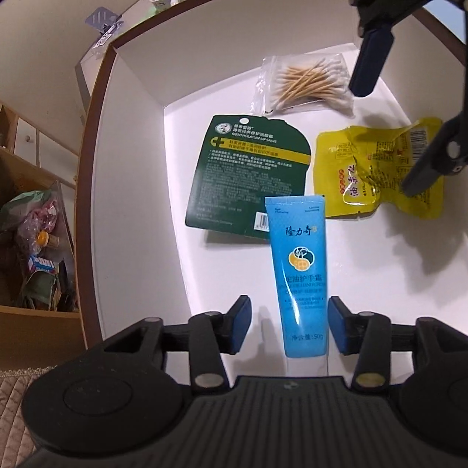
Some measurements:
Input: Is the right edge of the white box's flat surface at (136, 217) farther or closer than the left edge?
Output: Farther.
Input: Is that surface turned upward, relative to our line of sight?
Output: Yes.
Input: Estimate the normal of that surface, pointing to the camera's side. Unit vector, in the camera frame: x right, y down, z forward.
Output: x=0.90, y=-0.32, z=-0.28
